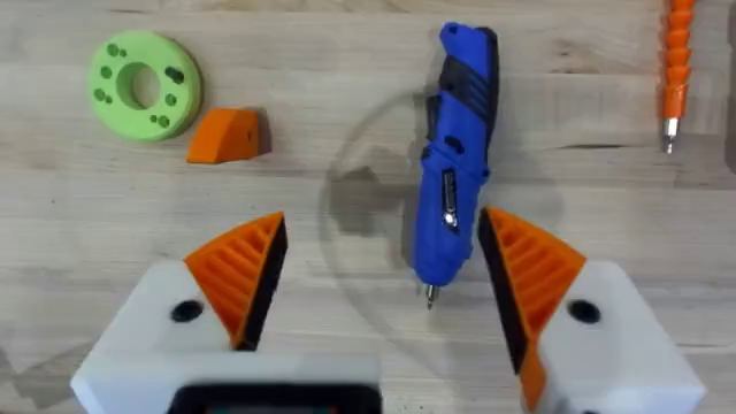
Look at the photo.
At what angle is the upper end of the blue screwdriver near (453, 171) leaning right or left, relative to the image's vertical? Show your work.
Ends: upper (476, 24); lower (431, 308)
Result: 9 degrees right
